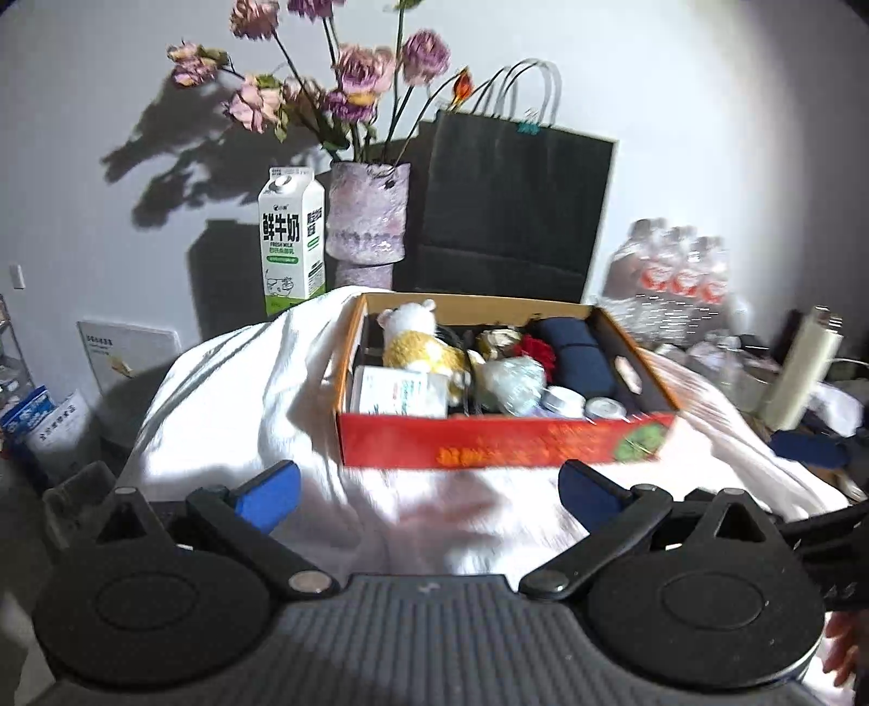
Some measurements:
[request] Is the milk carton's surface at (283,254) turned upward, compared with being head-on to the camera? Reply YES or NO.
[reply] NO
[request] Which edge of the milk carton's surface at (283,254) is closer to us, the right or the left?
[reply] The right edge.
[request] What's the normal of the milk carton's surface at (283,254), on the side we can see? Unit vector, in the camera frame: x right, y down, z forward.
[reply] [-0.11, 0.49, -0.86]
